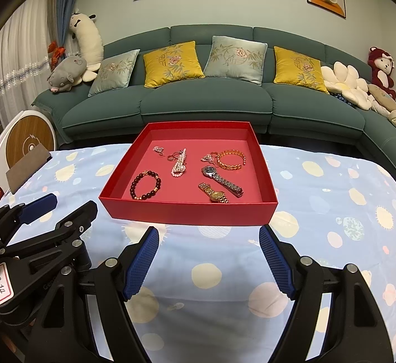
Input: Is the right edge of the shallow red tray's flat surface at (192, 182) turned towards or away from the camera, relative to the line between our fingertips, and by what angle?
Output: towards by 1°
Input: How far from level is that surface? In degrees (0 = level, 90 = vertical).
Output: 0°
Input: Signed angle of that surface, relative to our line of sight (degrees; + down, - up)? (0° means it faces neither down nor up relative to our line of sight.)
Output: -46
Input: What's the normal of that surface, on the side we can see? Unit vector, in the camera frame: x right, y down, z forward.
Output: x=-0.05, y=-0.72, z=-0.69
